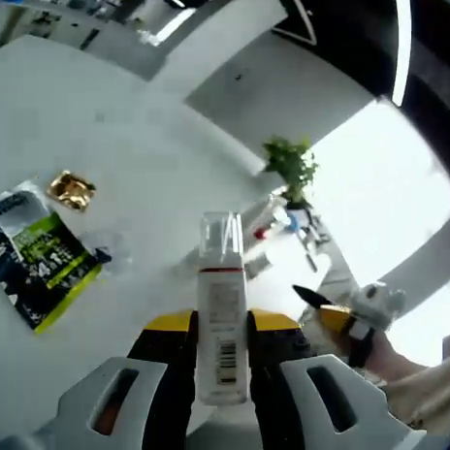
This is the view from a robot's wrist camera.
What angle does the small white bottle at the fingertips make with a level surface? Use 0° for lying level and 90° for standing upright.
15°
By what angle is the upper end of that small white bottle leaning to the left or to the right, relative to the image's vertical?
2° left
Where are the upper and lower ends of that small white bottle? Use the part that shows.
219,212 and 226,404
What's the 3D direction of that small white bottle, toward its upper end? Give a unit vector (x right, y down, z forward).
(-0.05, -0.89, 0.44)
